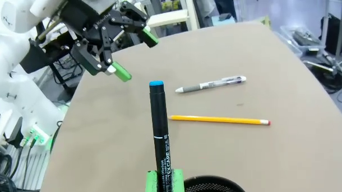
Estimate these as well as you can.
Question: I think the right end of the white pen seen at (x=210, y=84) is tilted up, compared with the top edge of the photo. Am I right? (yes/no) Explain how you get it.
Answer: Ends: right (x=245, y=77); left (x=175, y=92)
Result: Yes.

